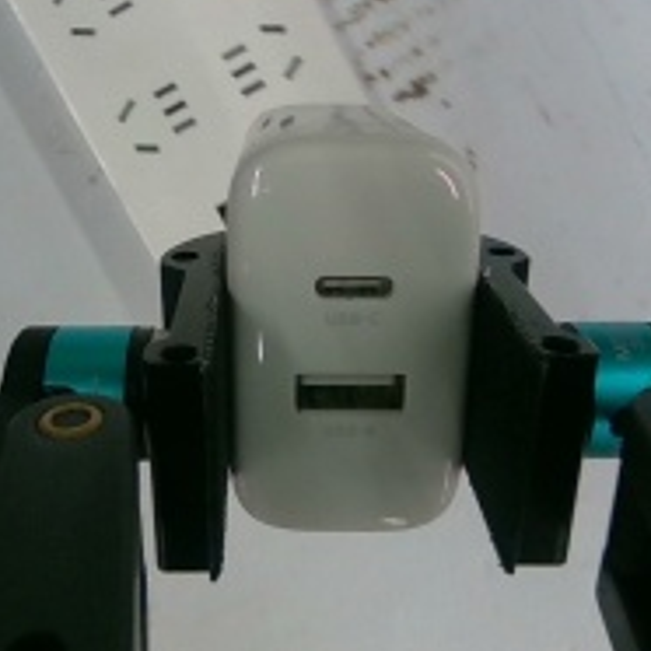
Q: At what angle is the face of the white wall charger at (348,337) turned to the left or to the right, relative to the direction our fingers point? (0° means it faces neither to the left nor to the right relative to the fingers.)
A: Left by 2°
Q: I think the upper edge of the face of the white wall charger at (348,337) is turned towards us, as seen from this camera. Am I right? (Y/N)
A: Y
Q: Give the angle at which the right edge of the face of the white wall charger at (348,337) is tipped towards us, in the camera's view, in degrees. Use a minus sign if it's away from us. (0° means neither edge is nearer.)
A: -5
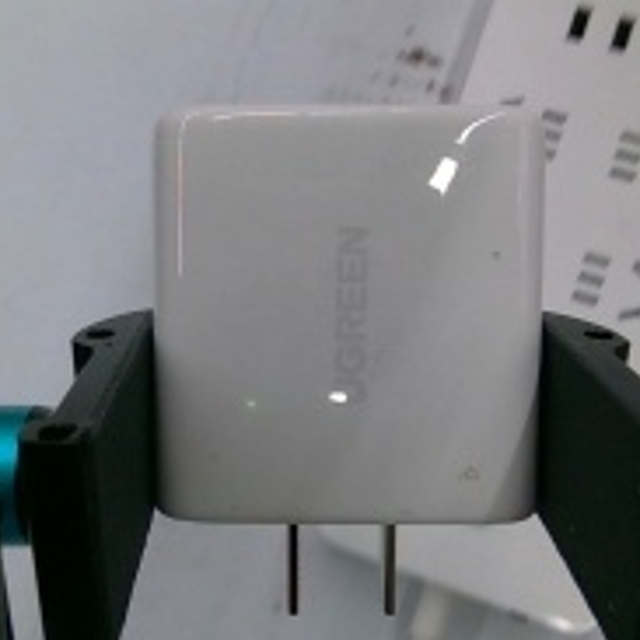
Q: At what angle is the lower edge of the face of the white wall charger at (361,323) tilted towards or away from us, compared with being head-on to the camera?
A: 0°
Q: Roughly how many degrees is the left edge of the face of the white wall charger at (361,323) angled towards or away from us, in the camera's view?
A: Towards by 4°
